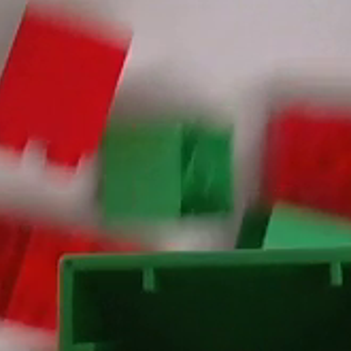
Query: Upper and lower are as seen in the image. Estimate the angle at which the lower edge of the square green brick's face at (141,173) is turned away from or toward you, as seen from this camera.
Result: away by 2°
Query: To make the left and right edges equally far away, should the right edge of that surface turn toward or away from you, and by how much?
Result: turn it away from me by 36°
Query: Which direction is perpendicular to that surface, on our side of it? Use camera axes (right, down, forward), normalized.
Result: (-0.55, 0.04, -0.83)
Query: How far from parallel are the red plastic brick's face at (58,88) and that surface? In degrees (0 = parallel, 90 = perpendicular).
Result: 43°
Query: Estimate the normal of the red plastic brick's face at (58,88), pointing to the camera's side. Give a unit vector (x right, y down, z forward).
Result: (0.17, 0.01, -0.99)
